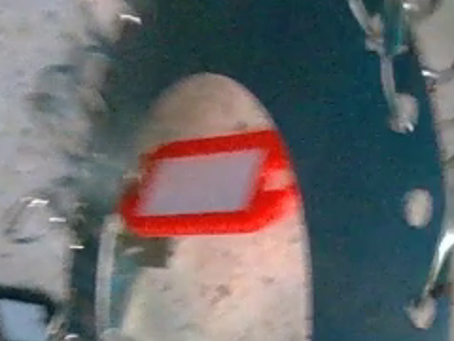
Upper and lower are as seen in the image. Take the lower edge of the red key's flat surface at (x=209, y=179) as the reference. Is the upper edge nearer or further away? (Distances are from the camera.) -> Further away
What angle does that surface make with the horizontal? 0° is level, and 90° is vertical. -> 42°
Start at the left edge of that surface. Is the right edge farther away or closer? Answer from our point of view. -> Closer
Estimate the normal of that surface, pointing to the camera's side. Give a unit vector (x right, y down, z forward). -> (-0.68, -0.49, -0.54)
